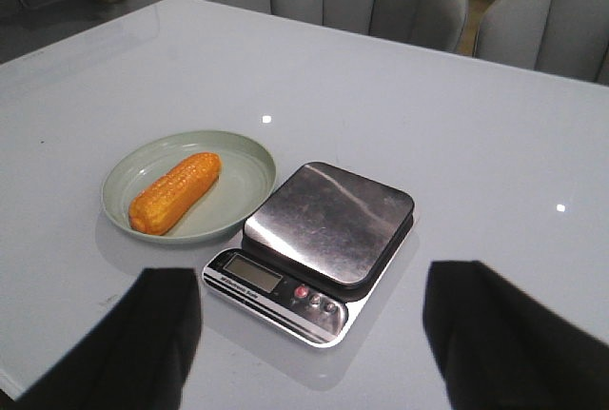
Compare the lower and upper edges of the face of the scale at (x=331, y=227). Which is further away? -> The upper edge.
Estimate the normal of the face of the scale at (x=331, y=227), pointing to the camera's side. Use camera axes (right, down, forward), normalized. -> [-0.03, -0.74, -0.67]
